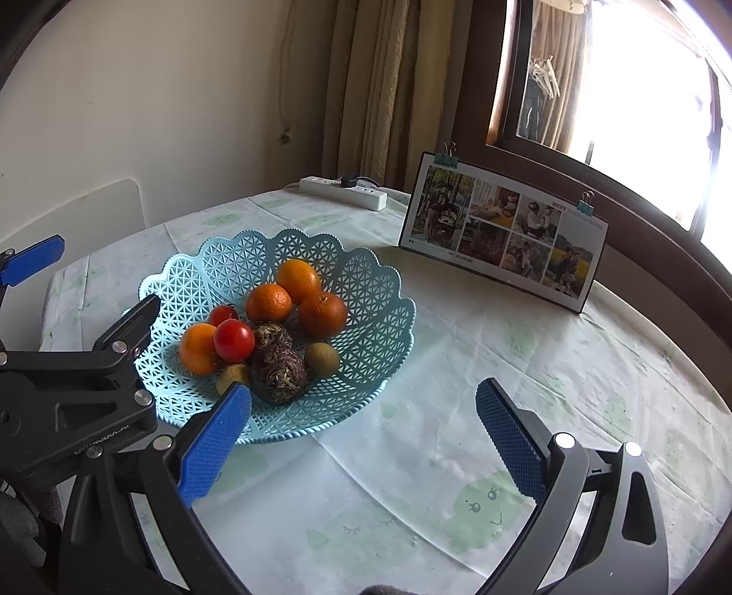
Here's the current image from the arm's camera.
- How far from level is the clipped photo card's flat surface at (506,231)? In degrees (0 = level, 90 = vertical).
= 71°.
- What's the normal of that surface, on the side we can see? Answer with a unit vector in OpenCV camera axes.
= [-0.33, 0.24, -0.91]
